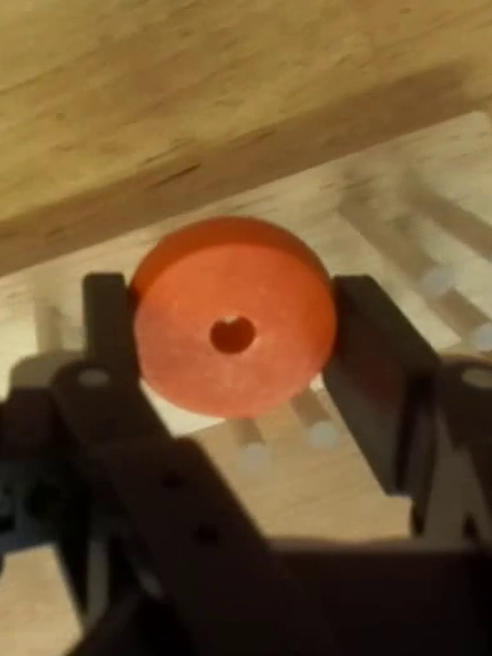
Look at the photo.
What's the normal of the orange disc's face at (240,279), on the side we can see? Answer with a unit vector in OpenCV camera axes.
(0.15, 0.42, -0.90)
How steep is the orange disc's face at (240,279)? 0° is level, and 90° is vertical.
6 deg
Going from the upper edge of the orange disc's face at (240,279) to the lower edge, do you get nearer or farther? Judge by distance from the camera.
farther
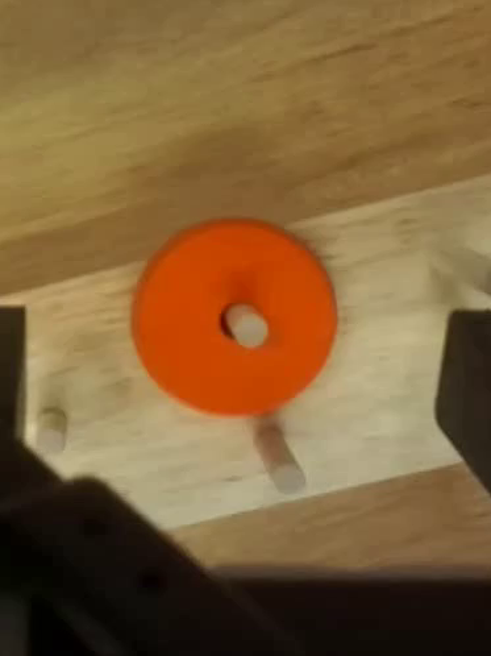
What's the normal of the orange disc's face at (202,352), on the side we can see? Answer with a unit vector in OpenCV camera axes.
(0.15, 0.22, -0.96)
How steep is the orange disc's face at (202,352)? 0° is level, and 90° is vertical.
1 deg
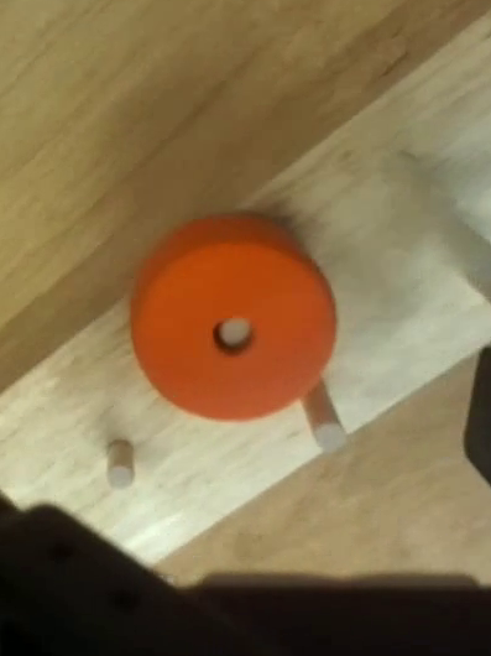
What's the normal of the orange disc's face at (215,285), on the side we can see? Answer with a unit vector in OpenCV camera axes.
(0.05, 0.35, -0.94)
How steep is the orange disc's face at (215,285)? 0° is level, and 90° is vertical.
3 deg
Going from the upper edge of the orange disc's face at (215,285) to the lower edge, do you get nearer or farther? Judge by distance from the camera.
farther
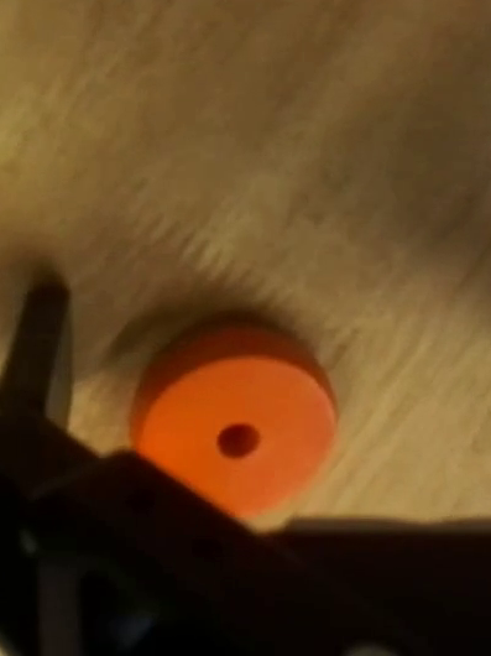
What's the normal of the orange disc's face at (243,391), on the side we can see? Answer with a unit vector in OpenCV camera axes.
(0.19, 0.47, -0.86)
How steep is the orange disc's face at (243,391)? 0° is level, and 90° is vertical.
3 deg
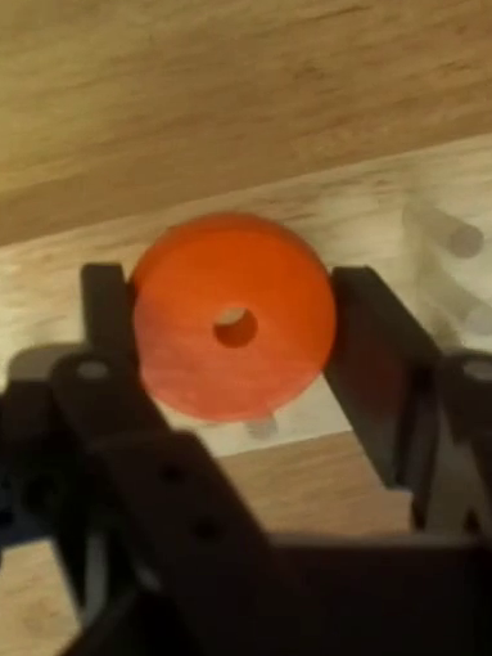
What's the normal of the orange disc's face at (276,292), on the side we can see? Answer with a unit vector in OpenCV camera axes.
(0.15, 0.14, -0.98)
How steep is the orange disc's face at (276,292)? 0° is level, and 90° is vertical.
8 deg
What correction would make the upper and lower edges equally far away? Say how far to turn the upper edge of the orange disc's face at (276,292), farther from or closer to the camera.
turn it farther from the camera by 6 deg
